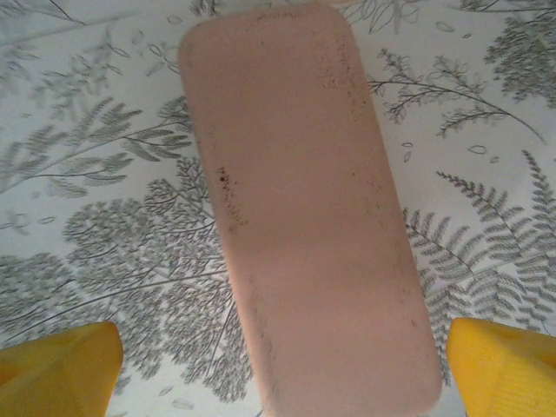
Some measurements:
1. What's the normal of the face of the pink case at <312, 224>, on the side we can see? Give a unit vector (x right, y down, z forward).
x=0.06, y=-0.05, z=-1.00
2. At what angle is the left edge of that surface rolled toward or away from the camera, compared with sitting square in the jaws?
4° toward
